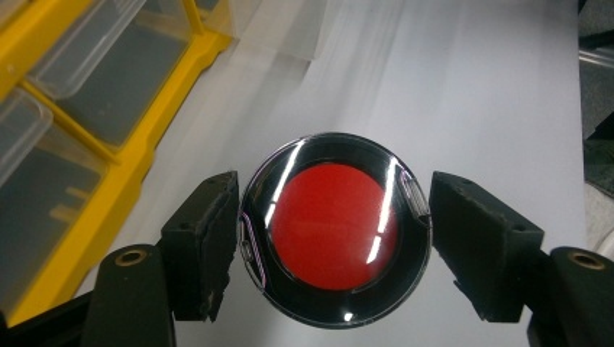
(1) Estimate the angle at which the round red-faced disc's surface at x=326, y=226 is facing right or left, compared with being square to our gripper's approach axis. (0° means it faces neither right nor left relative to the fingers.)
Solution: Right by 2°.
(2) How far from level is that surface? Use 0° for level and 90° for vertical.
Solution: 5°.
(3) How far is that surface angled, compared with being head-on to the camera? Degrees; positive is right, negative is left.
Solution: 5
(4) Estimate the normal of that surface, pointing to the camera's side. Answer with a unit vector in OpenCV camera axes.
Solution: (0.03, -0.30, -0.95)
